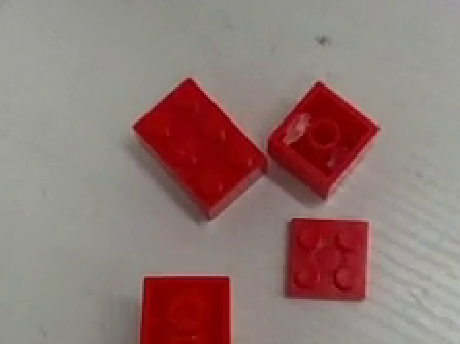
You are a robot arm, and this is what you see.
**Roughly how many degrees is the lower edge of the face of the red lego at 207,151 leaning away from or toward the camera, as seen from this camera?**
Toward by 17°

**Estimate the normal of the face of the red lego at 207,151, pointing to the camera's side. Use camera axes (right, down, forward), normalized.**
x=-0.10, y=-0.26, z=-0.96

